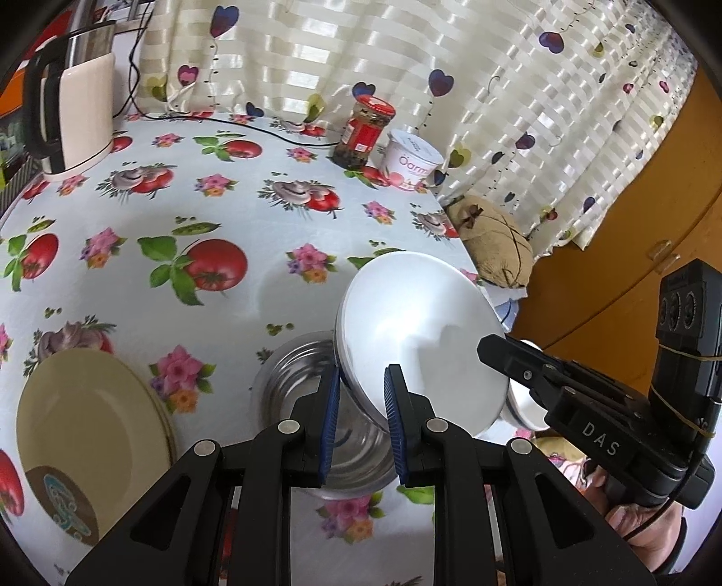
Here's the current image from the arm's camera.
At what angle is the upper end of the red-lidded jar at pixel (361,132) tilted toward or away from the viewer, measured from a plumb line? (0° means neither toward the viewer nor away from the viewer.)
toward the viewer by 1 degree
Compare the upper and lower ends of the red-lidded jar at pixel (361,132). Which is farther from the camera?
the lower end
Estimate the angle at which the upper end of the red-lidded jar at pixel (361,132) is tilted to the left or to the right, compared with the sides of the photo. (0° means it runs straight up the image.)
to the right by 24 degrees
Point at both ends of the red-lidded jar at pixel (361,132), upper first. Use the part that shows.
(377,97) and (345,168)
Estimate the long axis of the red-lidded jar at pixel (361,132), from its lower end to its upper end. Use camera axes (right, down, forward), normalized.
x=0.36, y=-0.55, z=-0.75
